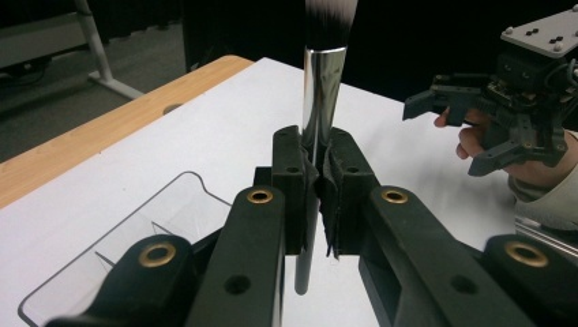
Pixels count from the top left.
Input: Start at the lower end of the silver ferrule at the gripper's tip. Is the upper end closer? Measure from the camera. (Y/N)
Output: Y
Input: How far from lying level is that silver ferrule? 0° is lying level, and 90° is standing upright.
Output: 84°
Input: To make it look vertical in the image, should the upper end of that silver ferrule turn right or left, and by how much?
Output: turn it left by 7°
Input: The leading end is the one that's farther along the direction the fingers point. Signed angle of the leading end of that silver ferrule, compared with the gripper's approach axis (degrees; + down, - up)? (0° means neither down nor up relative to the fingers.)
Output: 71
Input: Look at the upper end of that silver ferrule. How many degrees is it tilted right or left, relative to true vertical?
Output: left by 3°
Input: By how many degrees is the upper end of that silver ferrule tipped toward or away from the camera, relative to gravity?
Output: away from the camera by 5°
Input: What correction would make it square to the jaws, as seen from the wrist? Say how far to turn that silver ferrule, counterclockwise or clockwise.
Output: turn it counterclockwise by 3°
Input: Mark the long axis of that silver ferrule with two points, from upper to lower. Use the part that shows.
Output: x=326, y=45 and x=312, y=165
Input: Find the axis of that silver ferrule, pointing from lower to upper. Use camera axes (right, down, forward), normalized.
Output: [0.05, -0.80, -0.60]
